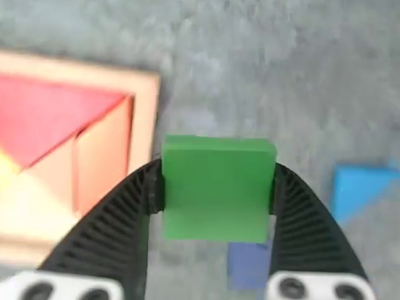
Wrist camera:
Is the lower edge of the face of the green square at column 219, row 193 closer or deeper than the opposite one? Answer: deeper
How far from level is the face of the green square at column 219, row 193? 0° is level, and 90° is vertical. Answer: 2°
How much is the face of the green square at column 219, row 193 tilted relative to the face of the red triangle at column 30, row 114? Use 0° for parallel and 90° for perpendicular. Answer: 4°
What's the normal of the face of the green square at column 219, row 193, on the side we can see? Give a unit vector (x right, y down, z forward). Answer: [0.00, 0.47, -0.88]
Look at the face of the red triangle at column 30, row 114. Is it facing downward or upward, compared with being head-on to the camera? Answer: down
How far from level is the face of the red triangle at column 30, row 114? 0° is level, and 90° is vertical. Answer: 4°
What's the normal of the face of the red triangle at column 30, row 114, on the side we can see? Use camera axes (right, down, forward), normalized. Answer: [-0.05, 0.42, -0.91]
